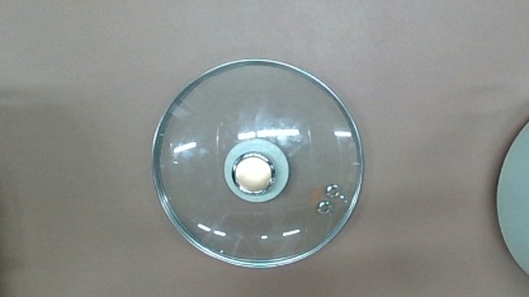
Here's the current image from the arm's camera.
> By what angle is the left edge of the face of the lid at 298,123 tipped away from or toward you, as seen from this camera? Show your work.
Normal (right, down, forward): (-0.11, 0.10, -0.99)
Result: 2 degrees away from me
